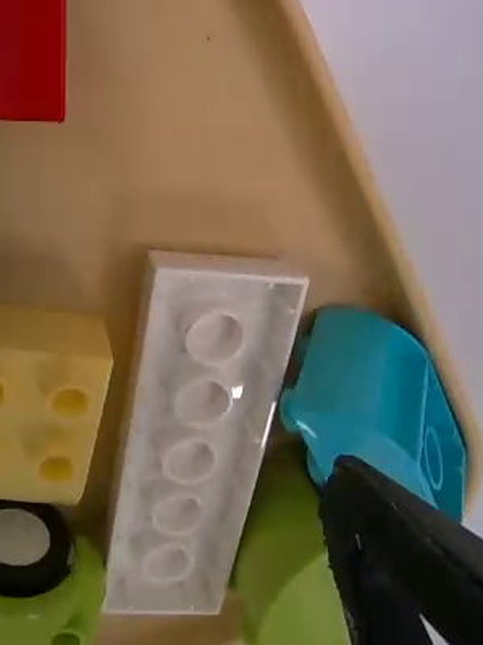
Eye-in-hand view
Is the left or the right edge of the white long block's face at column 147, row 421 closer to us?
The left edge.

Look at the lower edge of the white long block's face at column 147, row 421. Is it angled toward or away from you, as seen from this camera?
Away from me.

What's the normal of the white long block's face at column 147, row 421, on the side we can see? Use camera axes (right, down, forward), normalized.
[0.26, 0.42, -0.87]

